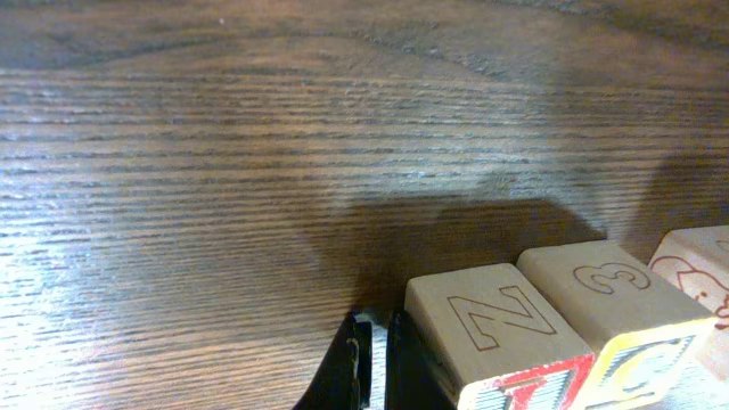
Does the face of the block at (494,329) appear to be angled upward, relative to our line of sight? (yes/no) yes
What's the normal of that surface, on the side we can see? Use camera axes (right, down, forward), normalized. x=0.00, y=-0.87, z=-0.49
